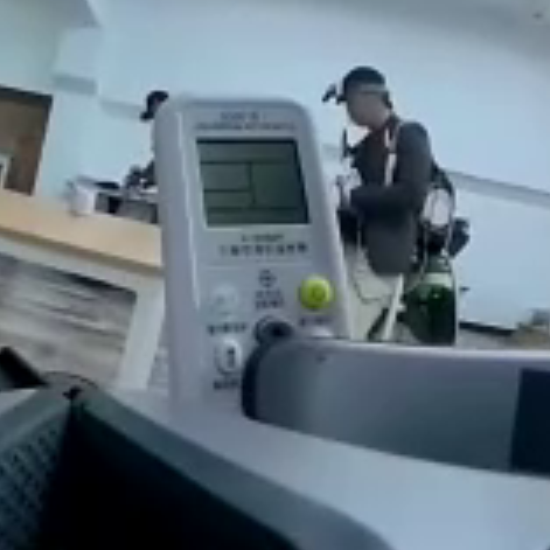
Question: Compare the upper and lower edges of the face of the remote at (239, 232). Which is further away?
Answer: the upper edge

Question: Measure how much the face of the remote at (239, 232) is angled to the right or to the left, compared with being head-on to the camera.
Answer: 18° to the right

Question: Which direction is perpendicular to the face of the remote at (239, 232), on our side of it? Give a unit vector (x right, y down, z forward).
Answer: [0.36, -0.12, -0.92]

